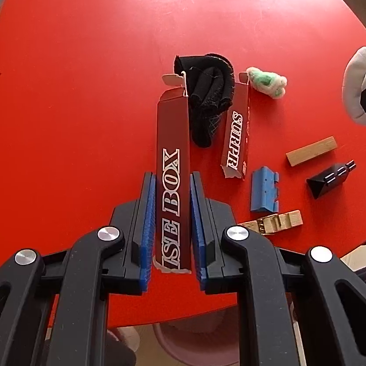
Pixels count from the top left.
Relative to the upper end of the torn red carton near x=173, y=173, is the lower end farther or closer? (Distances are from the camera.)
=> closer
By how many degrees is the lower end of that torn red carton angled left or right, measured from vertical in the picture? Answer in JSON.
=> {"direction": "right", "degrees": 1}
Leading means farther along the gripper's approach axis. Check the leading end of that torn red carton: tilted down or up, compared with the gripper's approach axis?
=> up
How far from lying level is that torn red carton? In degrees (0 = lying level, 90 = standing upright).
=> 4°
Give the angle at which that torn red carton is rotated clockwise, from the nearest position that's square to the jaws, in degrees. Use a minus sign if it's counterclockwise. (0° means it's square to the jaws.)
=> -1
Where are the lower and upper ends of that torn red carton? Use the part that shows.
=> x=174, y=272 and x=172, y=73
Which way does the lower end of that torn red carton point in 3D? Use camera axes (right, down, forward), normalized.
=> x=0.02, y=0.98, z=-0.21
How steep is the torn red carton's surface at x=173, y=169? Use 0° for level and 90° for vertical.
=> 25°
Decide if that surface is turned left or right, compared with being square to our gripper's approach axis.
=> left
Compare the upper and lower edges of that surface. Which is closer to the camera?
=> the lower edge
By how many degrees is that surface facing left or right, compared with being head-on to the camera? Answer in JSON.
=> {"direction": "left", "degrees": 17}
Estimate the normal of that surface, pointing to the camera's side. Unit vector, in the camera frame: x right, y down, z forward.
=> x=-0.25, y=-0.21, z=-0.95
